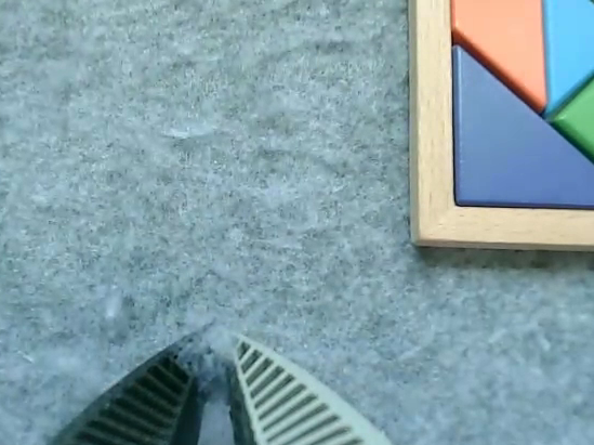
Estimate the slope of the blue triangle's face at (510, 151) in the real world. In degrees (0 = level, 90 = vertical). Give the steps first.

Normal (right, down, forward): [0.03, -0.27, -0.96]
Up: [0.02, -0.24, -0.97]
Result: 1 degree

